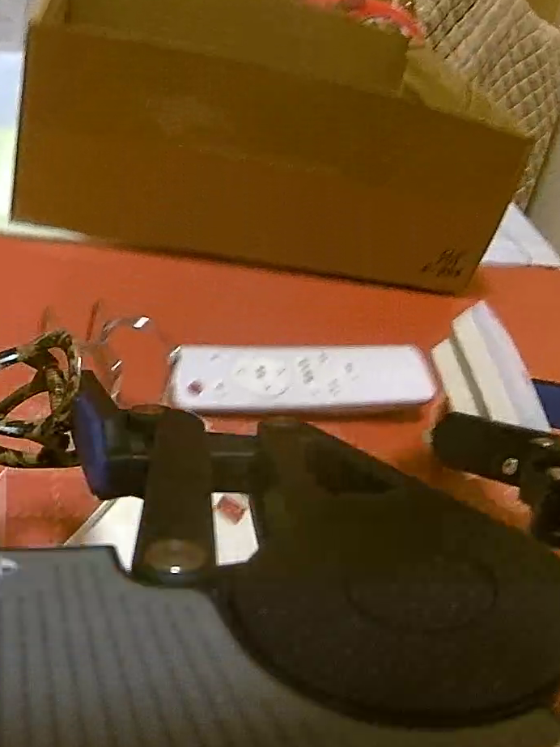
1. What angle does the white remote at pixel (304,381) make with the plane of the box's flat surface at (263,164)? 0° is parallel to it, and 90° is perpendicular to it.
3°
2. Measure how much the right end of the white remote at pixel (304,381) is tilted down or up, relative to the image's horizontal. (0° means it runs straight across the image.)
0°
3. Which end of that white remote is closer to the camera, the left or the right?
The left end
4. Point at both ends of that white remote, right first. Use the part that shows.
(439,378) and (166,379)
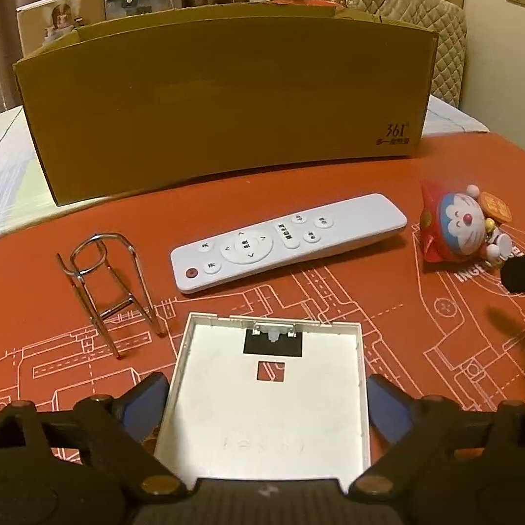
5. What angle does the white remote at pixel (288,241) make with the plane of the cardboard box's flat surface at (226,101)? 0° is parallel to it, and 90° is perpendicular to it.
4°
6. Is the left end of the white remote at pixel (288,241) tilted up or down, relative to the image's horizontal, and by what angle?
16° down
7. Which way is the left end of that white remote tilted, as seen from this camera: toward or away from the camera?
Toward the camera
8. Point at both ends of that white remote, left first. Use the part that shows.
(174,275) and (403,209)
